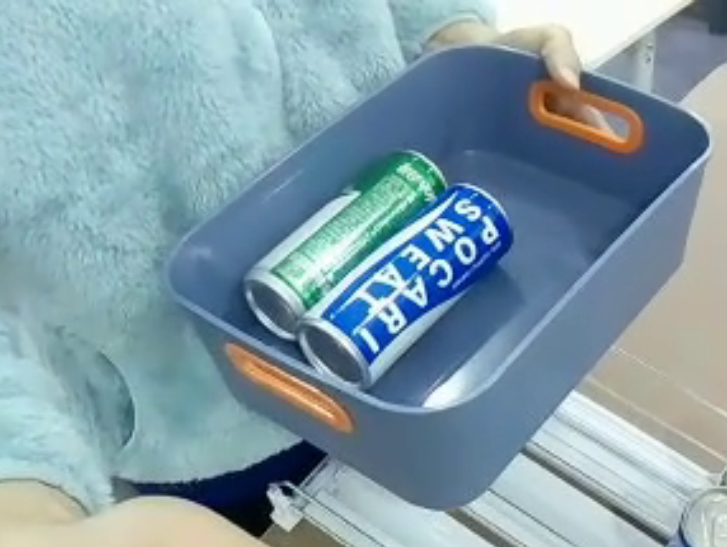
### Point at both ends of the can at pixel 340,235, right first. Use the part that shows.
431,161 and 252,312

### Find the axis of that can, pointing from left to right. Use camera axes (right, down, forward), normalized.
x=0.65, y=-0.59, z=0.47

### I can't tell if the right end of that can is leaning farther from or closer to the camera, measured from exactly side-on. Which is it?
farther from the camera

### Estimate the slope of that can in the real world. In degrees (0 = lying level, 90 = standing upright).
3 degrees

